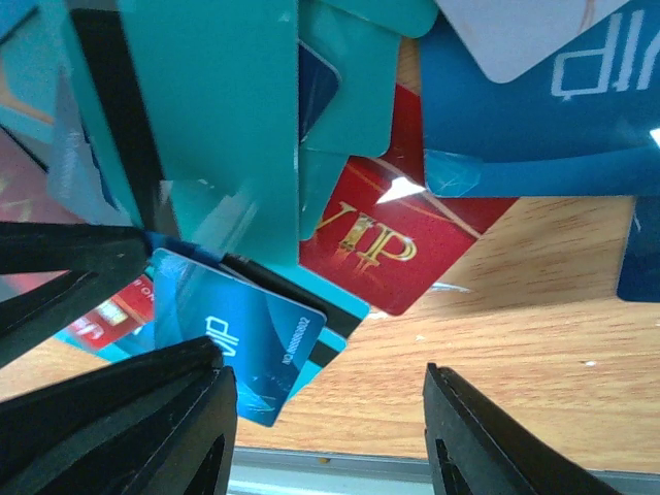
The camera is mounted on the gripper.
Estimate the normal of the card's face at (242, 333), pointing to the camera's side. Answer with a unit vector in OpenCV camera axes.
(-0.26, 0.61, -0.75)
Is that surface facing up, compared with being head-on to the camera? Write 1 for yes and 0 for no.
0
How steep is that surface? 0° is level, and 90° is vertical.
1 degree.
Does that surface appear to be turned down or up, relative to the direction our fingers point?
Down.
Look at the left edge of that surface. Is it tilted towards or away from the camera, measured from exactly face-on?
Away from the camera.
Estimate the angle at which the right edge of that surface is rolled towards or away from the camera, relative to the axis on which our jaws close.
15 degrees towards the camera.
